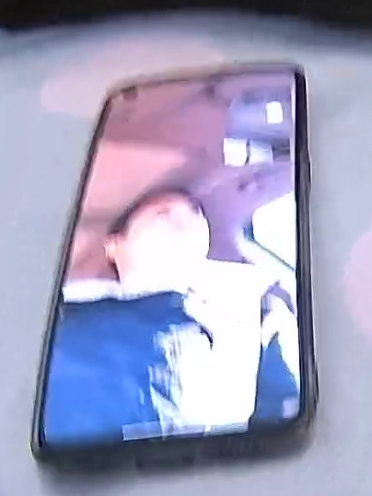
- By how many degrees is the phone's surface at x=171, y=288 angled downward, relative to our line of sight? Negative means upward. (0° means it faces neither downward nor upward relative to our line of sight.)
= -38
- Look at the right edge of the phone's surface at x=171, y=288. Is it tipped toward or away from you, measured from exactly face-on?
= toward
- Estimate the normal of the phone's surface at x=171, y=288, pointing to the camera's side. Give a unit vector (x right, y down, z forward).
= [-0.16, -0.66, -0.74]
